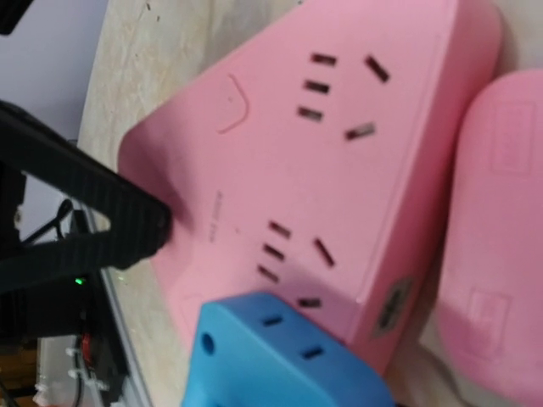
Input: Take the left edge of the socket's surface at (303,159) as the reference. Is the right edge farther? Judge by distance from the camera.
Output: No.
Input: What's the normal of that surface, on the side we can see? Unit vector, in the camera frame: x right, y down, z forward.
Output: (-0.68, 0.04, -0.73)
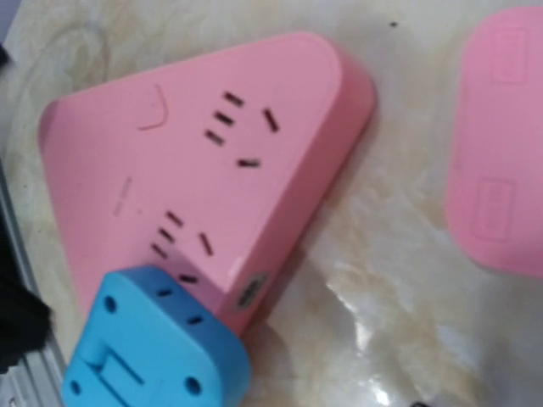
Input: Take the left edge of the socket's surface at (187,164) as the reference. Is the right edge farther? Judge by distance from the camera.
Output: No.
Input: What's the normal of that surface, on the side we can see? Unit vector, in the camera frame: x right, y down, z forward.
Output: (-0.48, 0.00, -0.88)
